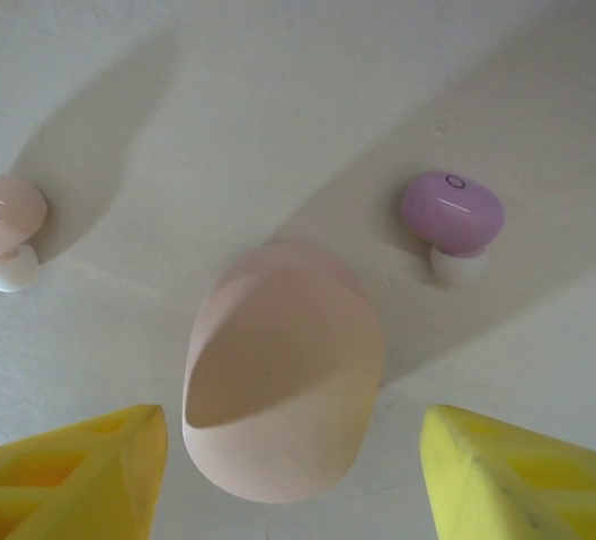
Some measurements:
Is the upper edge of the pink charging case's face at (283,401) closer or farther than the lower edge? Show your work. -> Normal (right, down, forward): [-0.01, 0.31, -0.95]
Result: closer
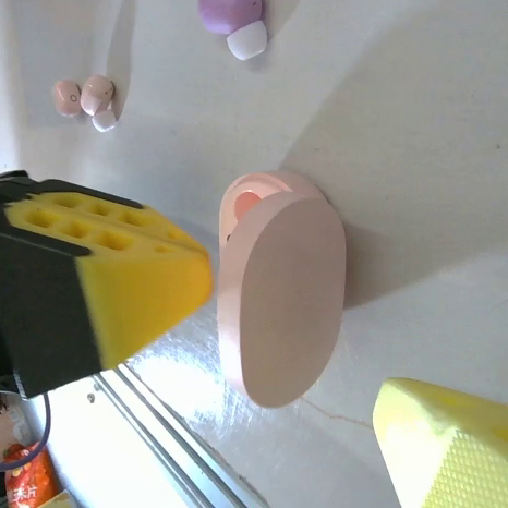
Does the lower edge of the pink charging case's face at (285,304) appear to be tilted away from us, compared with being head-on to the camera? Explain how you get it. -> Normal (right, down, forward): [0.73, 0.14, -0.67]
Result: yes
